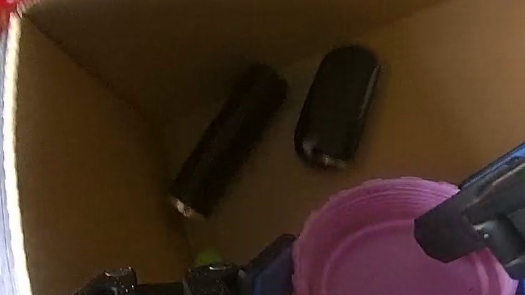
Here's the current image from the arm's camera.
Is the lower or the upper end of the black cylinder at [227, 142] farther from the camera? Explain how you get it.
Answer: Ends: upper [274, 69]; lower [184, 216]
Axis, lower to upper (right, down, forward): x=0.51, y=-0.84, z=0.20
Result: the upper end
